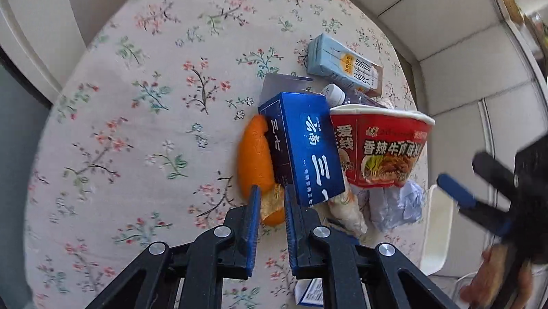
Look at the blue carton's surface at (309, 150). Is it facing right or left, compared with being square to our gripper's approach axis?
Right

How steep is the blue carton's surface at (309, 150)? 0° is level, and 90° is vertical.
1 deg

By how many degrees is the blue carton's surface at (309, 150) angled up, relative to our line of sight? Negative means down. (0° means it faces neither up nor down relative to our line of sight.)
12

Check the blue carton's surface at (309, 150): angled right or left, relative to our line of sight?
Right

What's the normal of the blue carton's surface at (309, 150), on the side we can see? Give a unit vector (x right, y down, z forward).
(0.44, -0.15, -0.88)

